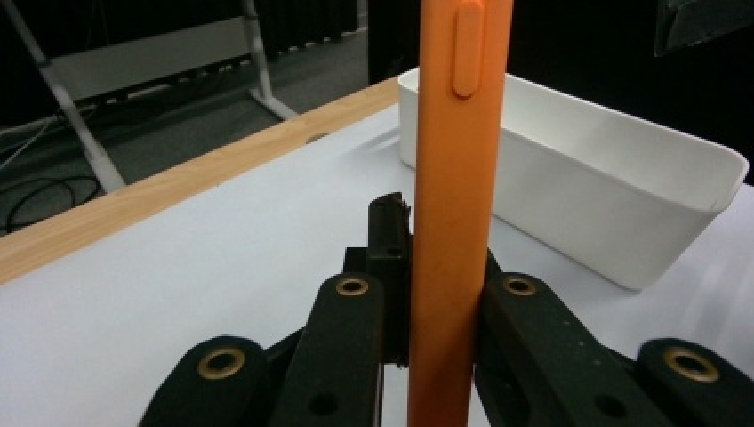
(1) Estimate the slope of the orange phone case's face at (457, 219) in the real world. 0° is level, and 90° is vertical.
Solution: 64°.
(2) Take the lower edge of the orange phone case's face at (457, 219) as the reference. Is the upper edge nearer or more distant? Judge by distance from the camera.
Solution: Nearer.
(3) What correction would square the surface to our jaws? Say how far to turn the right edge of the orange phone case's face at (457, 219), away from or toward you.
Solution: Turn it away from me by 4°.
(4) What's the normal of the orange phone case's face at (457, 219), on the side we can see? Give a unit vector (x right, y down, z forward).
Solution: x=-0.07, y=0.29, z=-0.95
